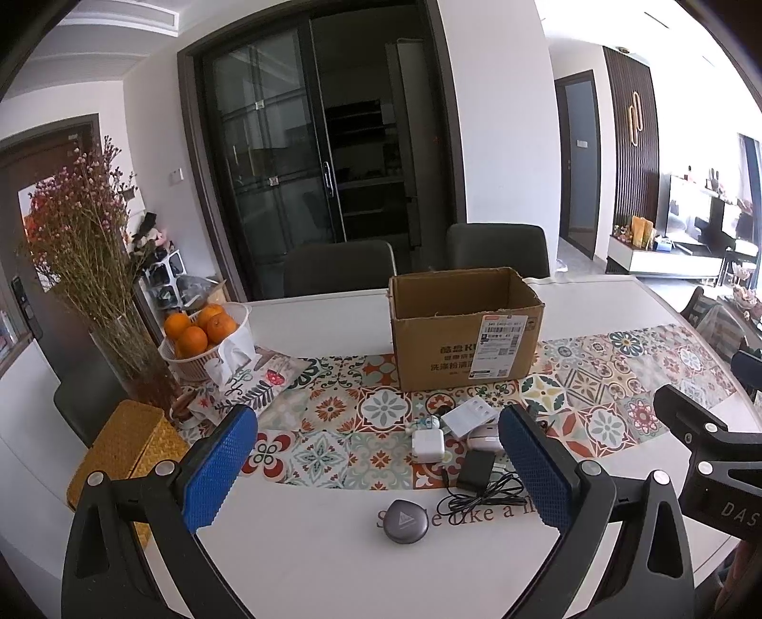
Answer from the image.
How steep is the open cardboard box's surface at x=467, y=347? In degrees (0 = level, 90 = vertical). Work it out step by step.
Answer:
Normal (right, down, forward): x=-0.05, y=0.52, z=-0.85
Up: x=-0.13, y=-0.85, z=-0.51
Result: 90°
